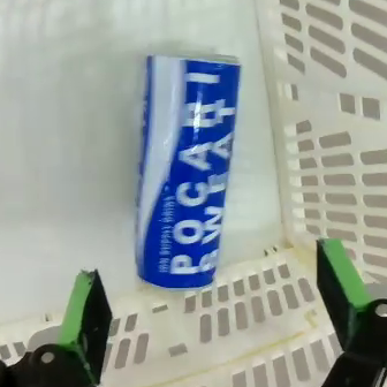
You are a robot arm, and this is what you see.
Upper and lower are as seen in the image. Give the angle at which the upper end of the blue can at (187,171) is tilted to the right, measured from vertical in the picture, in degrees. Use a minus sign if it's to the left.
6
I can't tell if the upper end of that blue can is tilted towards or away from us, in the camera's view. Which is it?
Towards us.
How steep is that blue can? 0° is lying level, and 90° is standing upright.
4°.
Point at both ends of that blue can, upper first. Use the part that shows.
(199,55) and (175,288)
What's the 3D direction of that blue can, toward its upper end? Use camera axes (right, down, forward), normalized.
(0.10, -0.91, -0.41)
